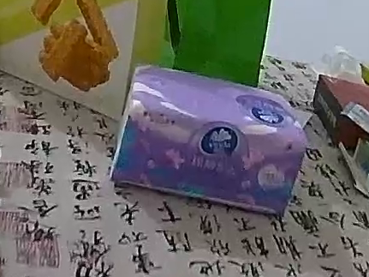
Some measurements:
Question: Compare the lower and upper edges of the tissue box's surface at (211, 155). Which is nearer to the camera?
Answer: the upper edge

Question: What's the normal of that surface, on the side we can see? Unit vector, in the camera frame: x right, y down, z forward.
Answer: (0.02, 0.40, -0.92)

